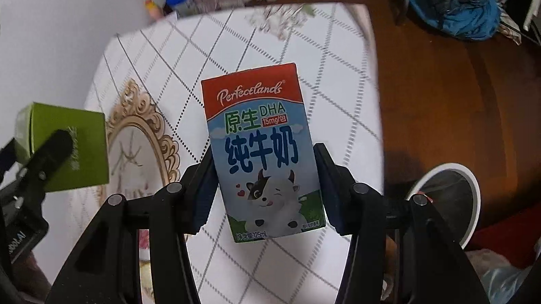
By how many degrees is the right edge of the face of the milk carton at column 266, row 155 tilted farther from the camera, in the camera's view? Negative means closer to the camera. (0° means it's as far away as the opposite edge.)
-2
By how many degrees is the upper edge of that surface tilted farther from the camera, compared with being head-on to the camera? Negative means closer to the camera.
-6
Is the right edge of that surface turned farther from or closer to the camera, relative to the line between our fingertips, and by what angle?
Closer to the camera by 2°.
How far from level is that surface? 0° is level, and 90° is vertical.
16°.
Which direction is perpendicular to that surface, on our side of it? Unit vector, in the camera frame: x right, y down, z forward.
x=-0.02, y=0.09, z=-1.00
